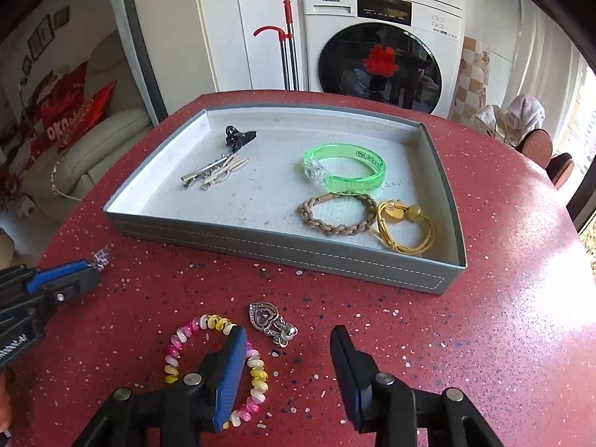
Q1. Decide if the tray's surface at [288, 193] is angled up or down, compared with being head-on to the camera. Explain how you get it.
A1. Normal (right, down, forward): [-0.05, -0.67, -0.74]
Result: Up

